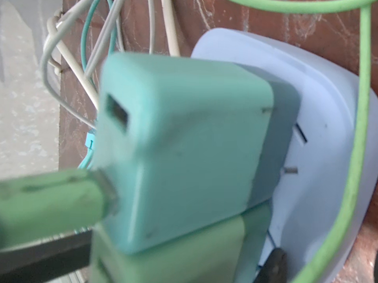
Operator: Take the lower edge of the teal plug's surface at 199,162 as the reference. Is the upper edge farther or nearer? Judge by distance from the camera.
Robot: Nearer
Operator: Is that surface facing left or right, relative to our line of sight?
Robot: Right
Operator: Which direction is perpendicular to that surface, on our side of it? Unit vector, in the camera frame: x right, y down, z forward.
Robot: x=0.45, y=0.46, z=-0.77
